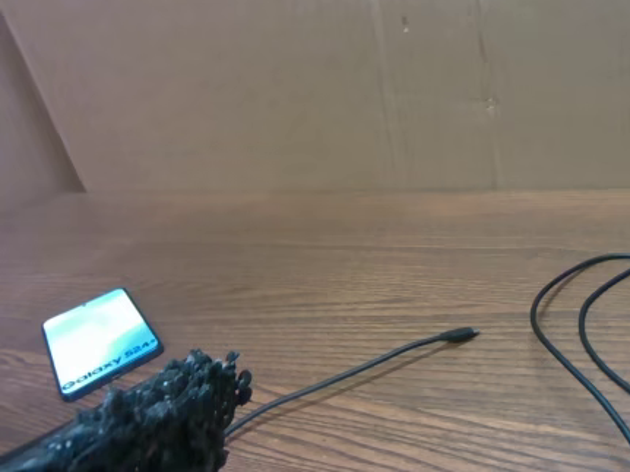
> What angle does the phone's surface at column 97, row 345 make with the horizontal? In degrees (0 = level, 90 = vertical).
2°
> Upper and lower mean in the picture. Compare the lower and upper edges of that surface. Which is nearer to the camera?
the lower edge
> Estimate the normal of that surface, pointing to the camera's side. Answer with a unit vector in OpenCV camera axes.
(-0.27, -0.86, -0.43)
